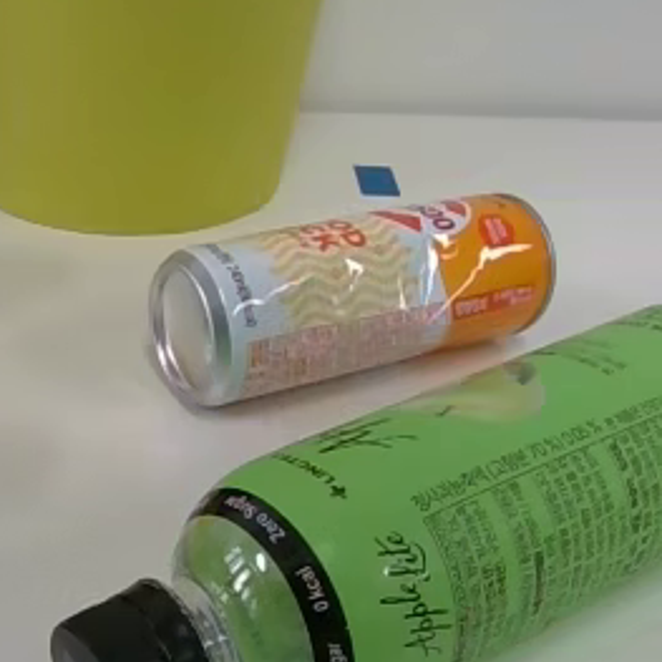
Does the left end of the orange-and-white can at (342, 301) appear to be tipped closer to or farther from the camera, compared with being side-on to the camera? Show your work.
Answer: Ends: left (155, 350); right (552, 246)
Axis, right to left (right, down, forward): (-0.83, 0.22, -0.52)
Result: closer
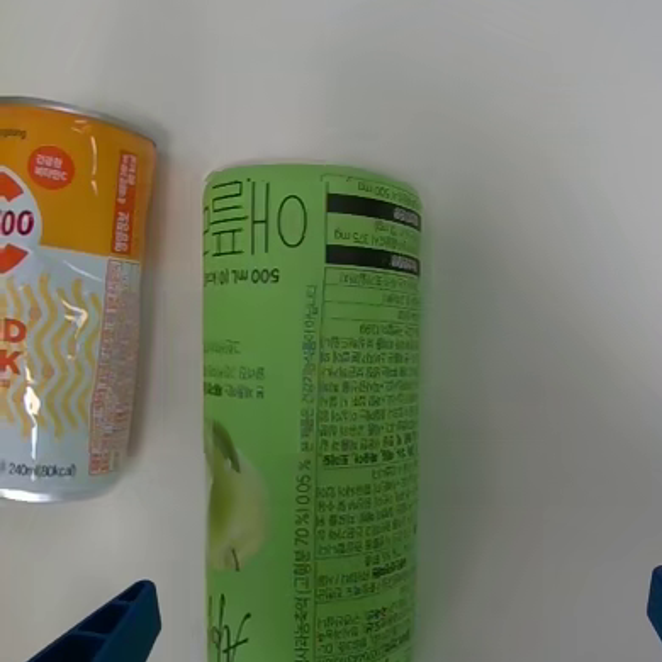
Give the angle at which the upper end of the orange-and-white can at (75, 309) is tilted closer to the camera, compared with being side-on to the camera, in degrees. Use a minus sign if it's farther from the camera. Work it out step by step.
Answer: Ends: upper (85, 110); lower (67, 499)
Axis, lower to upper (right, down, forward): (0.10, -0.99, -0.05)
Result: 4
